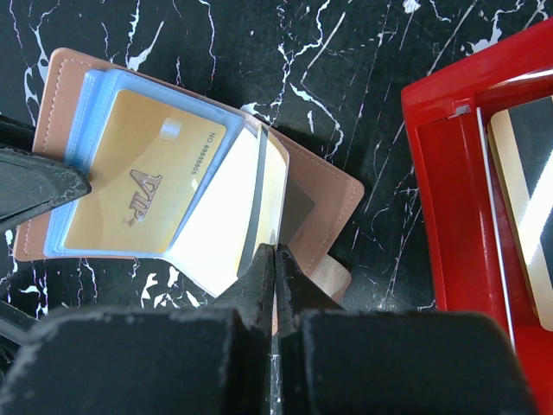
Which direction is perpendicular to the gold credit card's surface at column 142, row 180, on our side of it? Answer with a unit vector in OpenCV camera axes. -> x=0.53, y=0.59, z=-0.60
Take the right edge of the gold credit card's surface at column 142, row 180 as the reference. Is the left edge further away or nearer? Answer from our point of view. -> nearer
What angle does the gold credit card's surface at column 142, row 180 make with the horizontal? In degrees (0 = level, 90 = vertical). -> 62 deg
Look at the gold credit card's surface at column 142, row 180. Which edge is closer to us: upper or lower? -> upper
